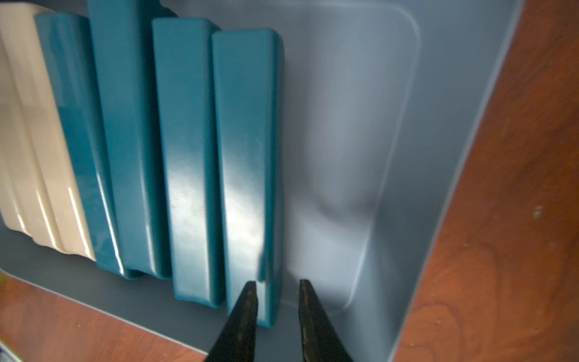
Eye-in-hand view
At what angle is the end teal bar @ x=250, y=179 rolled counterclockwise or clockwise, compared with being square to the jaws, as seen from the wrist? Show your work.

Ends: upper x=244, y=27; lower x=257, y=329
Axis, lower to upper (right, down, forward): x=0.01, y=-0.96, z=-0.27
Fingers: x=-0.02, y=-0.45, z=0.89
Result: 0 degrees

